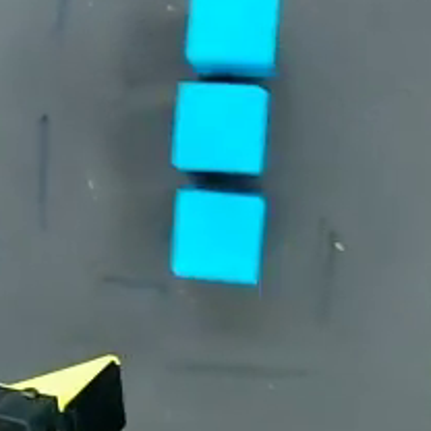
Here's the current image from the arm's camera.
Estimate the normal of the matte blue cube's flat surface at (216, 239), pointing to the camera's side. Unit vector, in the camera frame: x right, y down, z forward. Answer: [-0.12, 0.10, -0.99]
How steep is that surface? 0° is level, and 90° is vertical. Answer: 0°
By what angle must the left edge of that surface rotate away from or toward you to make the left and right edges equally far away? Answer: turn it 7° toward me
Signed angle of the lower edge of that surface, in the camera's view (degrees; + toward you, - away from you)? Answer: -9
